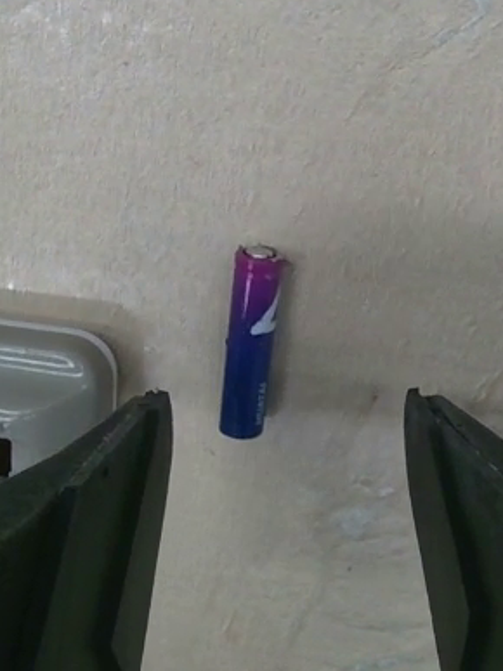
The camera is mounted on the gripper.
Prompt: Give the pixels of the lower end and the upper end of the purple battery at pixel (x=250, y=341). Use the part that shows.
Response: (x=239, y=438) and (x=260, y=246)

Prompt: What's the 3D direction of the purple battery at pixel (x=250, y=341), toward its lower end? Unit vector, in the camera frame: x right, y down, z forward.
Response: (-0.10, 0.92, 0.37)

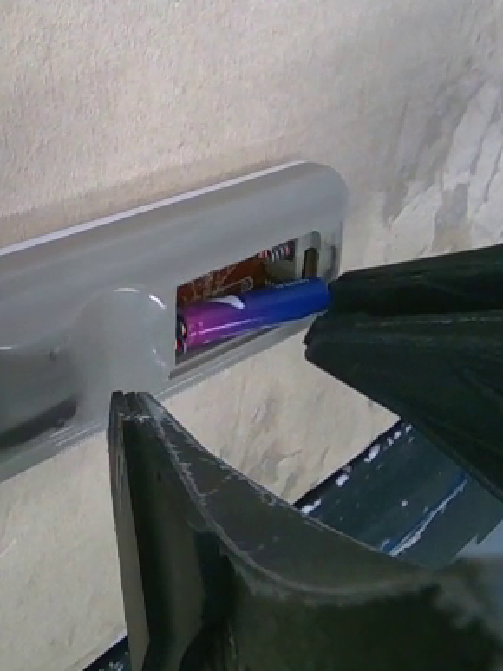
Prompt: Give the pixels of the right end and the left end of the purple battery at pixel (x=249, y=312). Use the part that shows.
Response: (x=329, y=293) and (x=172, y=330)

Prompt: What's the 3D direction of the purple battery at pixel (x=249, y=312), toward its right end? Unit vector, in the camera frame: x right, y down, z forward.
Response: (0.79, -0.21, 0.58)

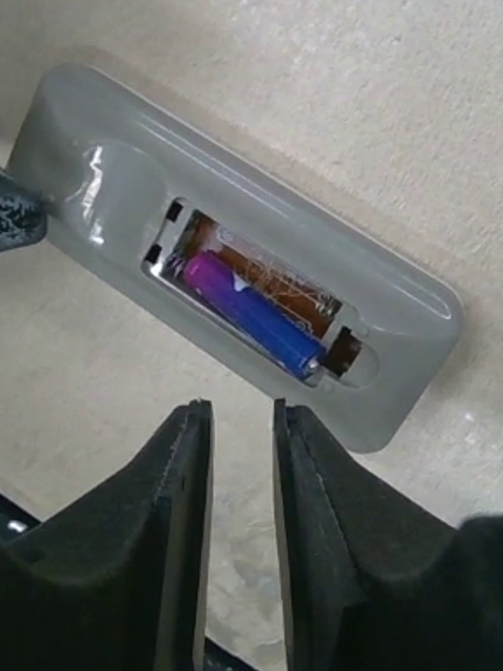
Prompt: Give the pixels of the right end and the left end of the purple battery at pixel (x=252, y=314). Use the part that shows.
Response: (x=316, y=367) and (x=188, y=260)

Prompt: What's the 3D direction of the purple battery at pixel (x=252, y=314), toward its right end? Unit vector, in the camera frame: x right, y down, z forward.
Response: (0.72, 0.61, -0.35)

